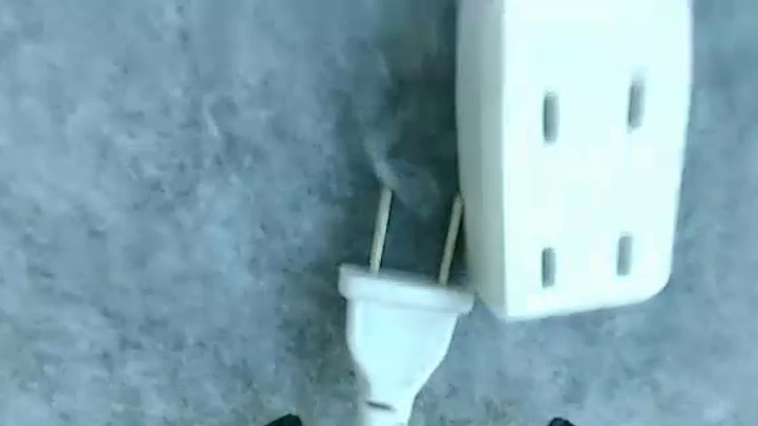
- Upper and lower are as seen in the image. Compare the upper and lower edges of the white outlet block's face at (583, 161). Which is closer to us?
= the upper edge
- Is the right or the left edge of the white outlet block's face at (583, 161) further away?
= the right edge
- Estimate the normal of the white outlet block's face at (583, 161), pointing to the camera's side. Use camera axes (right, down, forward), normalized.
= x=0.12, y=0.27, z=-0.95
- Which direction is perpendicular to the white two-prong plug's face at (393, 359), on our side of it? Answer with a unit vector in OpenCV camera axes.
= x=0.07, y=0.27, z=-0.96
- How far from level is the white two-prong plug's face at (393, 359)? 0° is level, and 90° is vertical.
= 1°
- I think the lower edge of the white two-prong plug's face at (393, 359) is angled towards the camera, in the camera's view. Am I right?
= no
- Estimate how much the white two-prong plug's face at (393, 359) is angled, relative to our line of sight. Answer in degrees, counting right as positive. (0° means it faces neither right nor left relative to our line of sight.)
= 6
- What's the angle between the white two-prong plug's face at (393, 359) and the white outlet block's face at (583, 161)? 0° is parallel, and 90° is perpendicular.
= 3°
